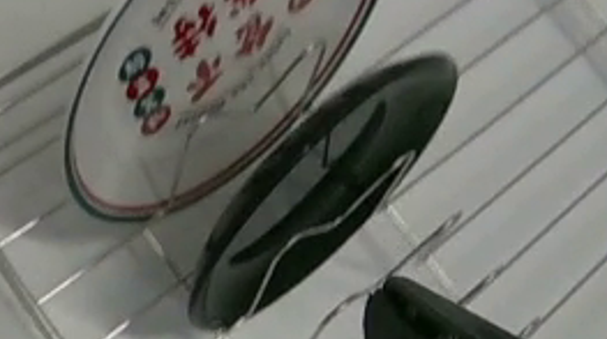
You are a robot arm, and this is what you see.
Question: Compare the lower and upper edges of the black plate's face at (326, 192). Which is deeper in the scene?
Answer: the lower edge

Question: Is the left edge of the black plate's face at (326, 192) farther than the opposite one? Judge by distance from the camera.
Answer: no

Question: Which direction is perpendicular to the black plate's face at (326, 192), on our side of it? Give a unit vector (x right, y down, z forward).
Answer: x=0.62, y=0.61, z=-0.49

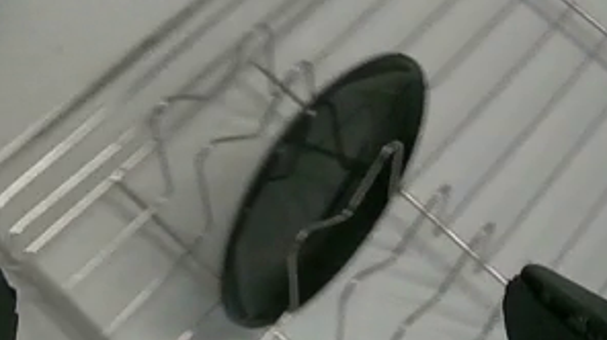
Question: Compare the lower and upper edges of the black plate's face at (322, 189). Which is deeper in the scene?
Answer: the lower edge

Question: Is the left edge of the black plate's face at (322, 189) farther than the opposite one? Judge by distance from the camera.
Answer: no

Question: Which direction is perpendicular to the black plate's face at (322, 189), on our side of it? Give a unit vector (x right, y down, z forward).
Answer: x=0.59, y=0.45, z=-0.67

